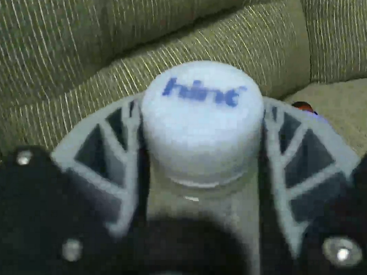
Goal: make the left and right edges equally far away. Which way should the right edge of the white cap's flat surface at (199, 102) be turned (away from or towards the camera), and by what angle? 0 degrees.
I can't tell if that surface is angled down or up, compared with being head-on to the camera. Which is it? Up.
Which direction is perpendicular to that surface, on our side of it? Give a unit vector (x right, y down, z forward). [-0.04, -0.48, -0.88]
